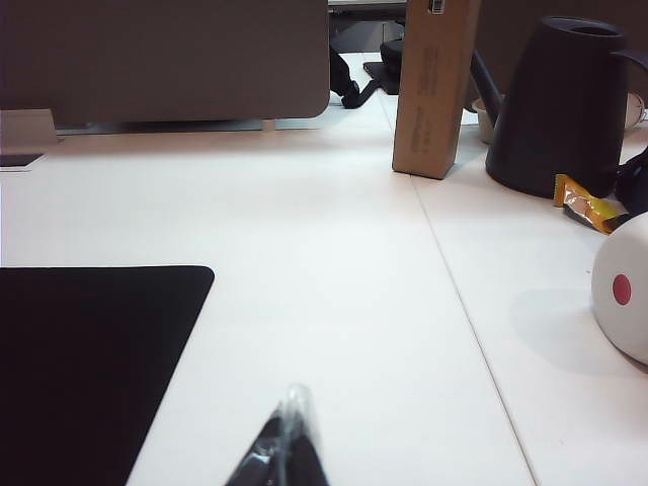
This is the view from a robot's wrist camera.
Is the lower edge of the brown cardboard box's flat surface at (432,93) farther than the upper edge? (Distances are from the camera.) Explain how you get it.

Normal (right, down, forward): x=-0.46, y=0.45, z=-0.77
Result: yes

